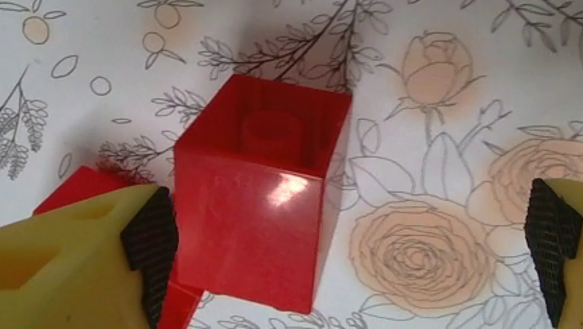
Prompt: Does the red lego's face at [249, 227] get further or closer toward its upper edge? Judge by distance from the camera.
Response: Closer

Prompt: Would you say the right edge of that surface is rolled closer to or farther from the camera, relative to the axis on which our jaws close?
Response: Closer

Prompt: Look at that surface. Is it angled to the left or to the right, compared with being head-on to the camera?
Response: Left

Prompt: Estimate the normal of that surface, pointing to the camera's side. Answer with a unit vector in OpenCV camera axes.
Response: (-0.28, 0.58, -0.76)

